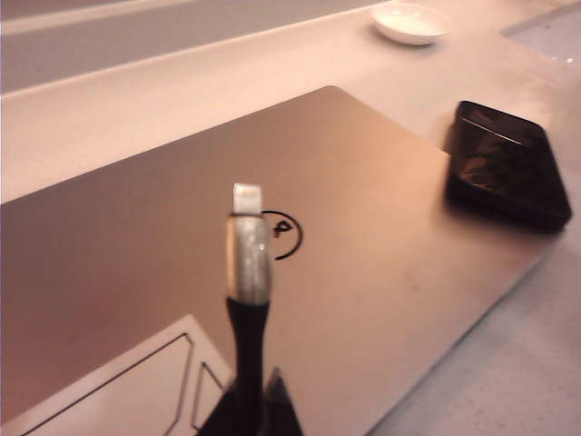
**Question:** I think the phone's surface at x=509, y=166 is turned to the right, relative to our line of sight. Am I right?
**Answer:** yes

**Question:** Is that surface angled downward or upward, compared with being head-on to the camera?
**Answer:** upward

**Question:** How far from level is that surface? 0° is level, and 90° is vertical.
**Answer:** 7 deg

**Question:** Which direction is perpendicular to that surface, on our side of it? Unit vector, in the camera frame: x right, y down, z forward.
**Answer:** x=0.15, y=-0.76, z=-0.64

